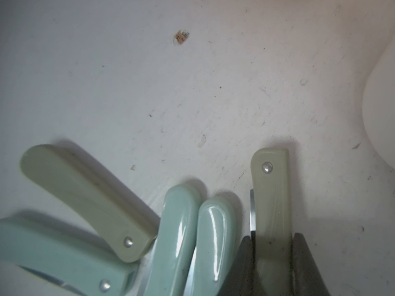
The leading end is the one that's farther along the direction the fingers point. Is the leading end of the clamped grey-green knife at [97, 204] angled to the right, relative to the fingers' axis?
no
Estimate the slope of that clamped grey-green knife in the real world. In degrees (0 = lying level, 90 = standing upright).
2°
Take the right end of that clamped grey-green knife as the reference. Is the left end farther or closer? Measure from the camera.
farther
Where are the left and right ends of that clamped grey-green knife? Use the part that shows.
[36, 145] and [146, 252]
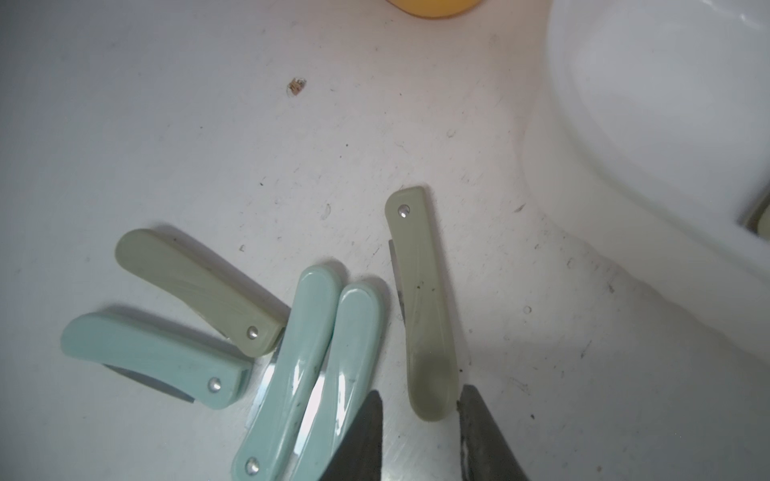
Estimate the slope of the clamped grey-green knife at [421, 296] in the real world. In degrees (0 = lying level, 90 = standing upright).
3°
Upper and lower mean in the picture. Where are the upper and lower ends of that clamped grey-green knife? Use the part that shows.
[404, 189] and [440, 420]
